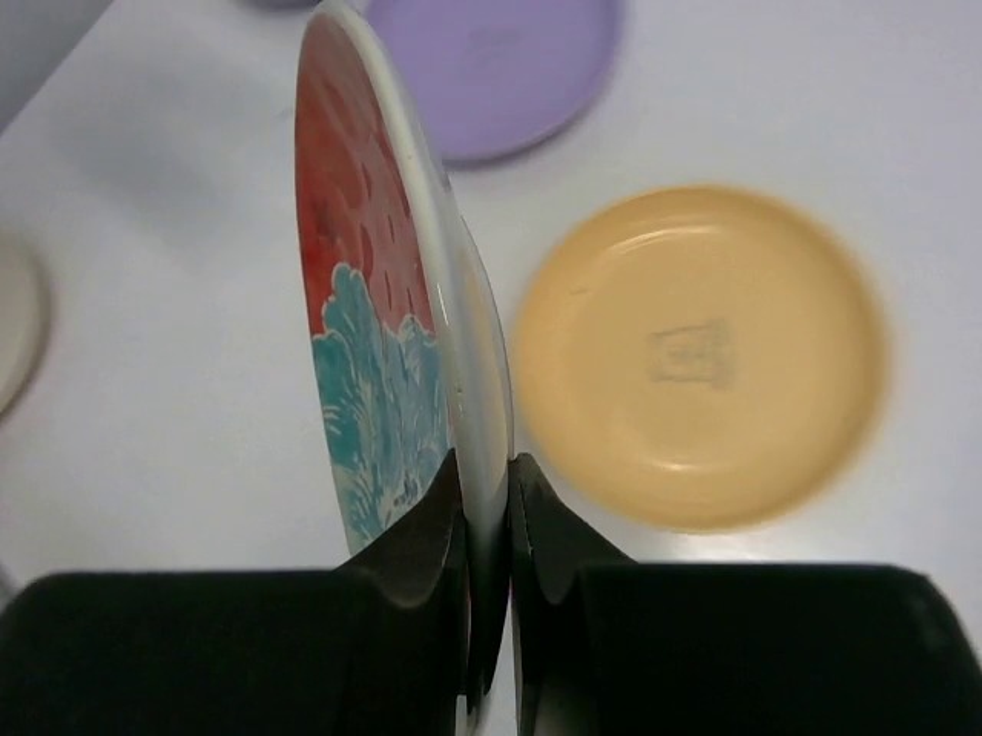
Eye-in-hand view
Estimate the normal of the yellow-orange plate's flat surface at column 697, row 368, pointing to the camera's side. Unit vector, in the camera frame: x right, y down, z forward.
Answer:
x=-0.25, y=-0.26, z=-0.93
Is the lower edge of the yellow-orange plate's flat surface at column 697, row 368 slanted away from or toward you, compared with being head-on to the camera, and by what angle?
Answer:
15° toward me.
